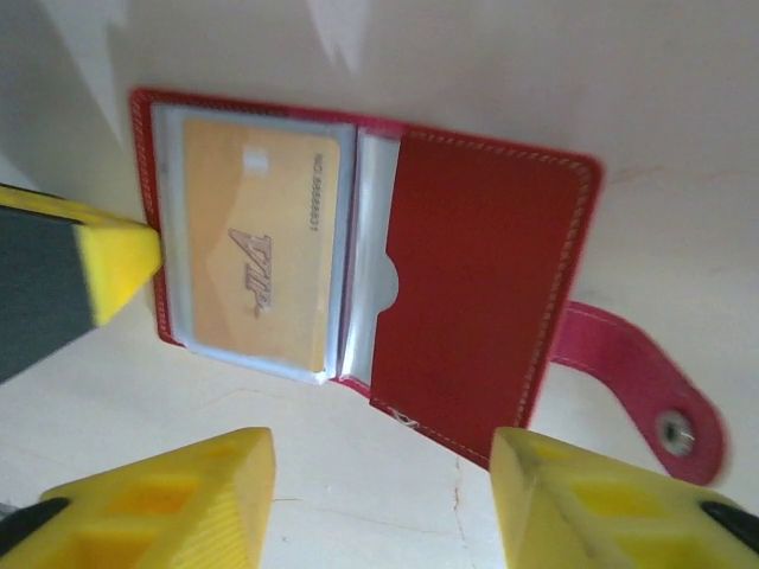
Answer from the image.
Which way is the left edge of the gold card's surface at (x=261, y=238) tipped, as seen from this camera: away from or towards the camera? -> Away from the camera
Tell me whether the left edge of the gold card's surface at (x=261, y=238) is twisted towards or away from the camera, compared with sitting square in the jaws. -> Away from the camera
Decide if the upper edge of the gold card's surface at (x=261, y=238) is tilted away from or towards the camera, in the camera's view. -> Towards the camera
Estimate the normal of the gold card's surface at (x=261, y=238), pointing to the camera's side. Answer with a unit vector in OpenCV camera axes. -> [-0.23, 0.38, -0.90]
